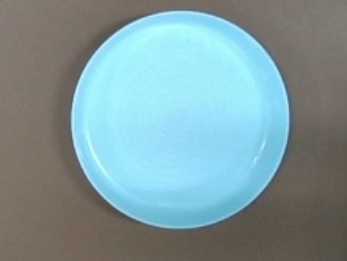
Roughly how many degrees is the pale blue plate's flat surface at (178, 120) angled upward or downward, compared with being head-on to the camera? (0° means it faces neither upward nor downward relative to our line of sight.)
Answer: 5° down.
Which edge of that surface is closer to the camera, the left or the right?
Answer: Left.
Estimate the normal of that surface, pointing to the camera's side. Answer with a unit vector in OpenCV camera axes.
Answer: [0.17, 0.11, -0.98]
